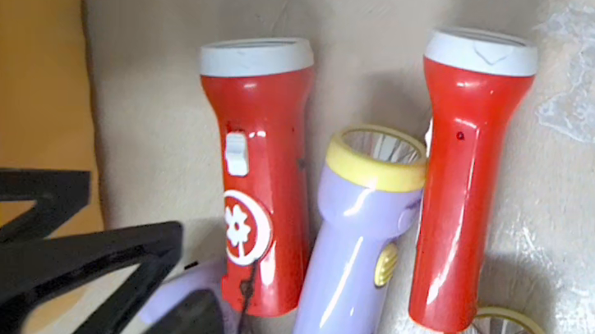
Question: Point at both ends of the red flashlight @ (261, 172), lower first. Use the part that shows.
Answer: (270, 318) and (253, 39)

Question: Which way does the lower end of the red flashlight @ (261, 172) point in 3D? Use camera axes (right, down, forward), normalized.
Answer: [0.09, 0.92, 0.38]

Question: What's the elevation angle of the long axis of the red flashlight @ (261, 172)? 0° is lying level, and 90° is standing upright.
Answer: 11 degrees

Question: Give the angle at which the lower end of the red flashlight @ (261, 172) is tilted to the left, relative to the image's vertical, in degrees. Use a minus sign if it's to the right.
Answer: -4

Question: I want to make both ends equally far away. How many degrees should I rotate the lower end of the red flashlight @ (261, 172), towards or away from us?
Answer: turn it 24 degrees towards us

